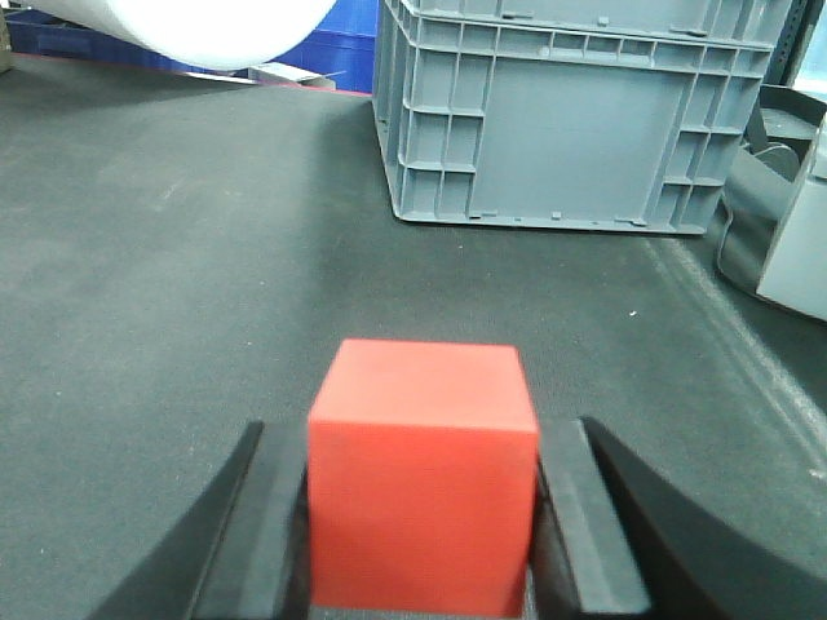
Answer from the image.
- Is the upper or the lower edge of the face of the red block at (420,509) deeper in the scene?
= lower
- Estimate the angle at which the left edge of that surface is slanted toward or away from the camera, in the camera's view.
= toward by 1 degree
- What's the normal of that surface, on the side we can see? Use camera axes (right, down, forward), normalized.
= x=0.00, y=0.45, z=-0.89
